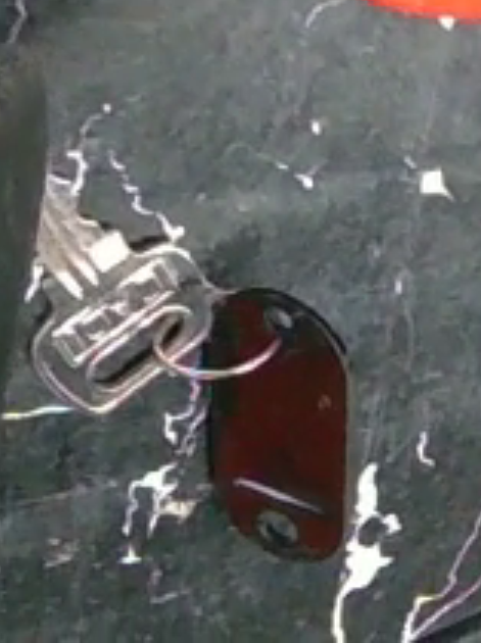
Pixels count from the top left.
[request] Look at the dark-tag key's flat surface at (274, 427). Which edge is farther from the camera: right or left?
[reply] Left.
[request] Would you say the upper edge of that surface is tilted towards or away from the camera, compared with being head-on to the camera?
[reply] Towards.
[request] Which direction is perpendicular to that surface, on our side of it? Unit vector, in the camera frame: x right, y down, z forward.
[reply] (-0.46, 0.55, -0.69)
